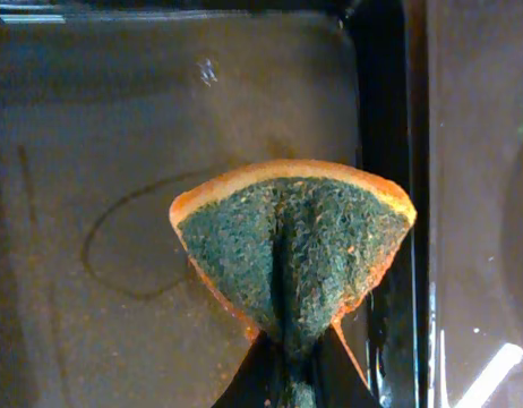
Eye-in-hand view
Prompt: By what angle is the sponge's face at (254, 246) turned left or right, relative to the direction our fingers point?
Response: Right by 1°

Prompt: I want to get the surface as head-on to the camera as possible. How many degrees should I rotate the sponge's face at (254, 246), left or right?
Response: Turn it right by 6°

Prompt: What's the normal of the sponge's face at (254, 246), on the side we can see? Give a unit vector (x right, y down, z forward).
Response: x=-0.09, y=-0.05, z=-0.99

